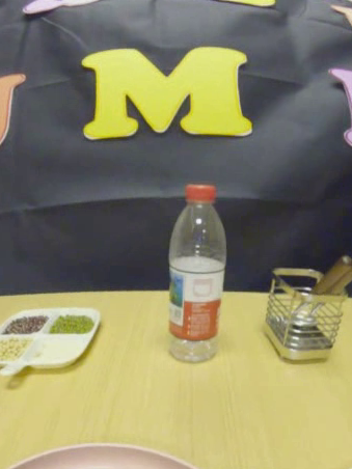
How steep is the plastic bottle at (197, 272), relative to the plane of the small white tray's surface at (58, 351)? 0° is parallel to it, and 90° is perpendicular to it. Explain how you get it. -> Ends: lower (192, 361); upper (200, 184)
Axis, upper to lower (right, down, forward): x=-0.02, y=1.00, z=0.07
Other normal: x=0.05, y=-0.99, z=-0.16
Result: 84°
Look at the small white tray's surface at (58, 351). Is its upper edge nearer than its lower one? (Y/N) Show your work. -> Normal (right, down, forward): x=0.05, y=-0.99, z=-0.16
Result: N
